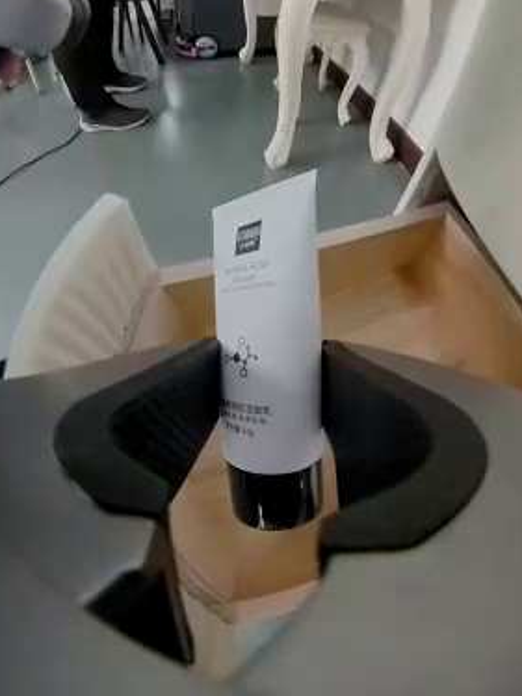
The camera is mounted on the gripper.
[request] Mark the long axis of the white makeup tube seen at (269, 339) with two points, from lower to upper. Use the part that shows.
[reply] (271, 529) and (269, 172)
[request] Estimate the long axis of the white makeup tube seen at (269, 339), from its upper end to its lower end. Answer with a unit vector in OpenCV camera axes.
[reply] [0.00, 0.98, 0.18]
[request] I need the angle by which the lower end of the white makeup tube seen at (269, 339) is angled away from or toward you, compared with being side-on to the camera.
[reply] Away from me by 13°.
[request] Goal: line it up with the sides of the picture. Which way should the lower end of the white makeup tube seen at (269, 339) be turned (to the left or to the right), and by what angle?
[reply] 0°.
